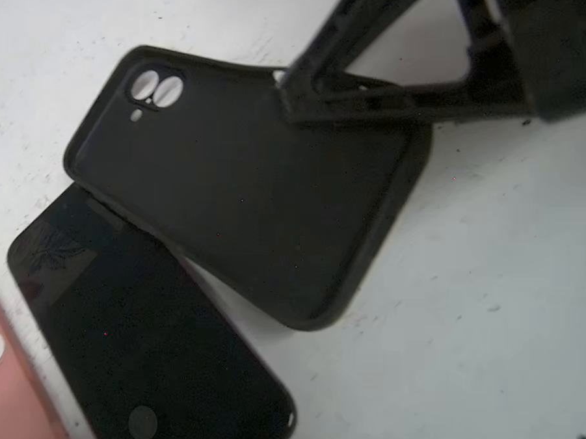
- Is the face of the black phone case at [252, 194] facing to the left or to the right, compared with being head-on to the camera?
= left
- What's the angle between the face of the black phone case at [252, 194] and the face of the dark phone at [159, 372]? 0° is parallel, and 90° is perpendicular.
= 18 degrees
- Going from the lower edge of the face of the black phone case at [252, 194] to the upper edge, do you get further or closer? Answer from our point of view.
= further
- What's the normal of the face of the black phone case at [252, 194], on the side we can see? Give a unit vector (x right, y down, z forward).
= x=-0.36, y=-0.25, z=-0.90
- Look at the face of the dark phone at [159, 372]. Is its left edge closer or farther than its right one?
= farther
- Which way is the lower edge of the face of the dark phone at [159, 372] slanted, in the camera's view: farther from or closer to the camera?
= closer
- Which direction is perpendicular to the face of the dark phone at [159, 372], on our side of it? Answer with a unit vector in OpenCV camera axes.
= x=-0.10, y=-0.41, z=-0.91
